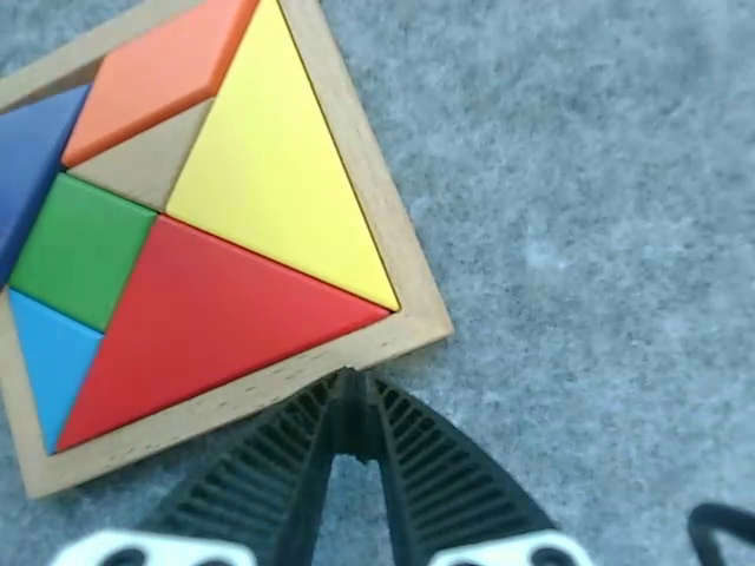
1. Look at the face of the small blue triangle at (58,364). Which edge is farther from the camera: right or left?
Left
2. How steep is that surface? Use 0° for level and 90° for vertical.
4 deg
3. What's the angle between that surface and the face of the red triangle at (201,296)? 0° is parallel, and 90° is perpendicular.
5 deg
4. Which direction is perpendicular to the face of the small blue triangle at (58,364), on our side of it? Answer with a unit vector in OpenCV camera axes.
[-0.11, -0.14, -0.98]
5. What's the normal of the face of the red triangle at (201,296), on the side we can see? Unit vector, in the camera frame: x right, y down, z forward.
[-0.18, -0.08, -0.98]
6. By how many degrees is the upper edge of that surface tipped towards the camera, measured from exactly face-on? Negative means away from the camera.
-4
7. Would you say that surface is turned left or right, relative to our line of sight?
Left
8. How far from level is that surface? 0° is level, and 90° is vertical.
3 deg
